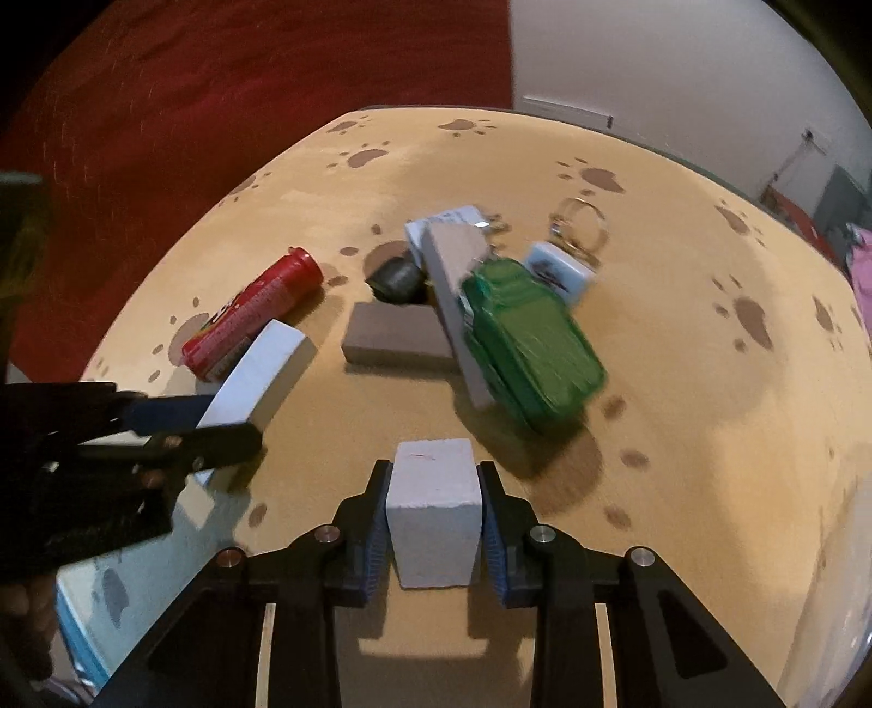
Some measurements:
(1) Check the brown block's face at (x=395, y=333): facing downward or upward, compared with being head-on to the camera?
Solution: Up.
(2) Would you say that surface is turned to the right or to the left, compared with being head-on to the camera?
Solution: Left.
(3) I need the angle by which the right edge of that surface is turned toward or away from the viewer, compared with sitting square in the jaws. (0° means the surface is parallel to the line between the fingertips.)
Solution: Toward by 6°.
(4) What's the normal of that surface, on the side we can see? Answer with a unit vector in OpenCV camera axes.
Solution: (-0.10, -0.51, -0.85)
